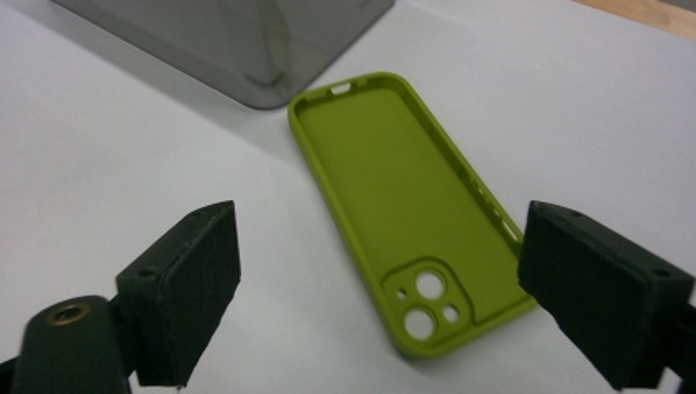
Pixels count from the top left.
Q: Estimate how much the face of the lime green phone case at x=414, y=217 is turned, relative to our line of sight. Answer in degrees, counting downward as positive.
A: -28
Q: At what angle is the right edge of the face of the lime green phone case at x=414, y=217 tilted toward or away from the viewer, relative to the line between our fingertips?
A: 2° away from the viewer
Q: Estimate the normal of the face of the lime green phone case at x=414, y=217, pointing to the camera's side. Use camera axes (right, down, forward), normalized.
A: (0.04, -0.52, -0.86)
